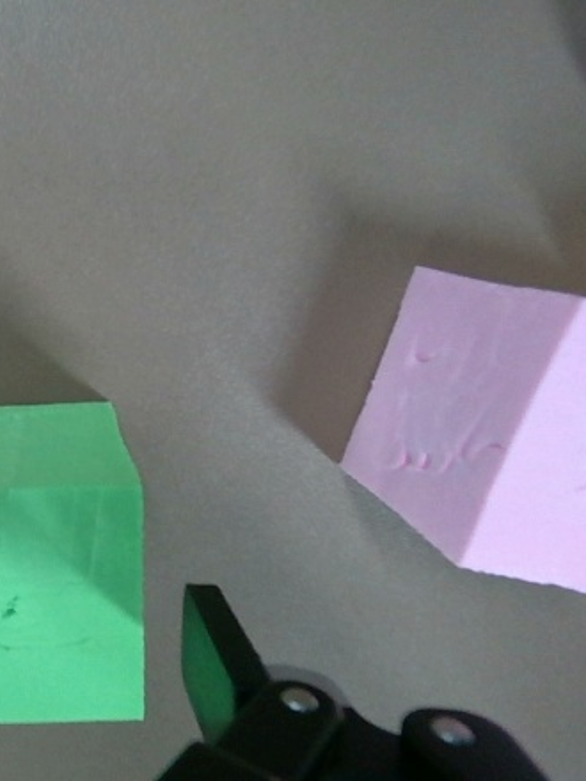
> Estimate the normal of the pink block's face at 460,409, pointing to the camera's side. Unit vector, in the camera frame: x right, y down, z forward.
[-0.86, -0.24, -0.45]
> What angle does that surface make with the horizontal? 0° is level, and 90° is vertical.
88°
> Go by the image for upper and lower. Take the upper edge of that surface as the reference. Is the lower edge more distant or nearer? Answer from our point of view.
nearer
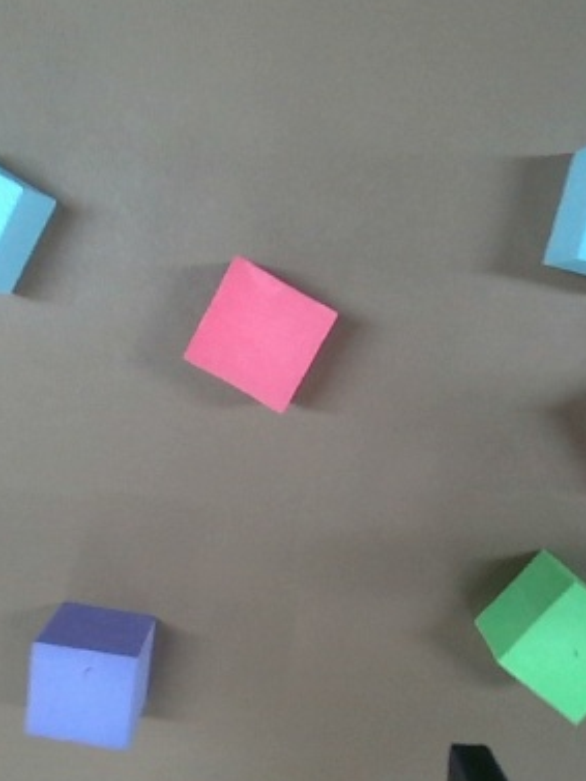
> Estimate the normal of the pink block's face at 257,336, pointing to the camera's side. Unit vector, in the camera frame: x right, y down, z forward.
[0.02, 0.11, -0.99]
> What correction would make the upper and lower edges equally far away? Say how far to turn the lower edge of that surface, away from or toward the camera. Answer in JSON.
{"turn": "toward", "degrees": 3}
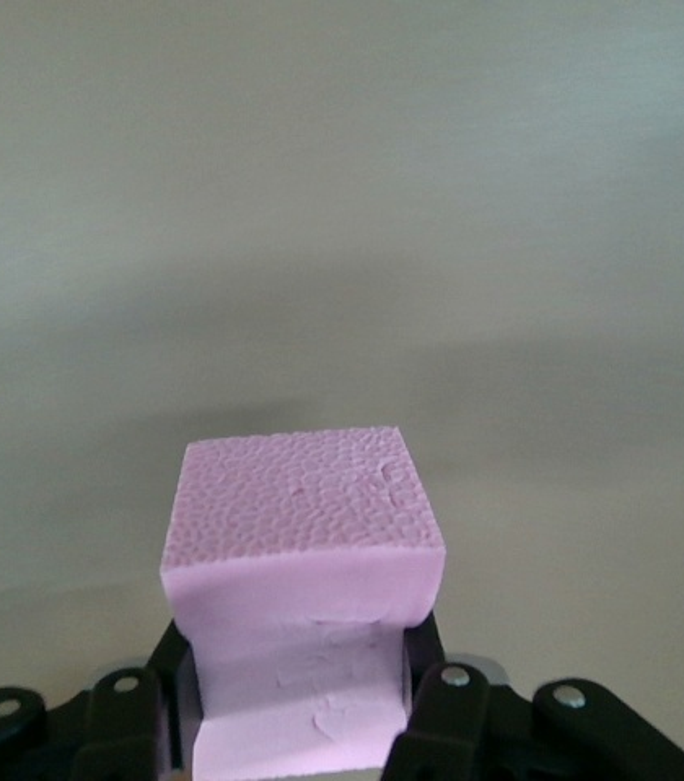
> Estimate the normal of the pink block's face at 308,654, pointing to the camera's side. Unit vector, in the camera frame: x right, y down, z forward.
[0.09, 0.31, -0.95]
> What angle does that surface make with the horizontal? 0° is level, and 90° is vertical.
10°
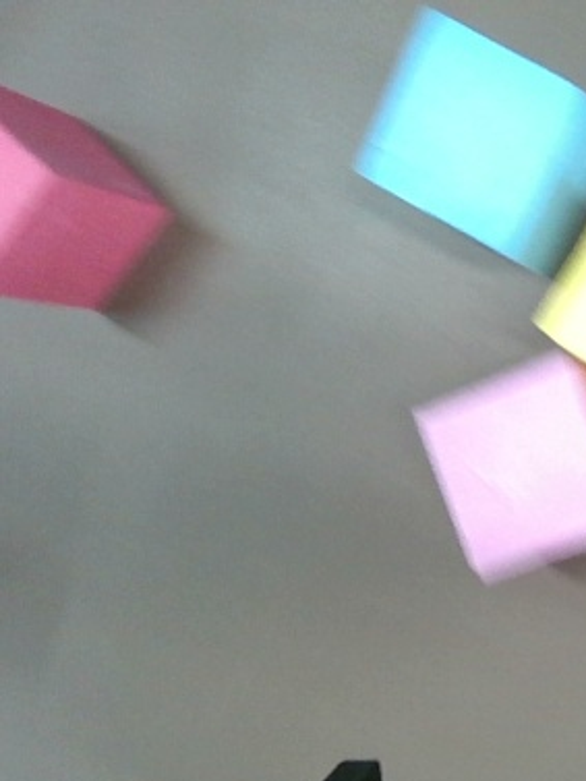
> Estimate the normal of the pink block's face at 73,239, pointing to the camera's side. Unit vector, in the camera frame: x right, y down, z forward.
[0.62, 0.67, -0.42]
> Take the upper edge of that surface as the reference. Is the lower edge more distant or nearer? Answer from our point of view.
more distant
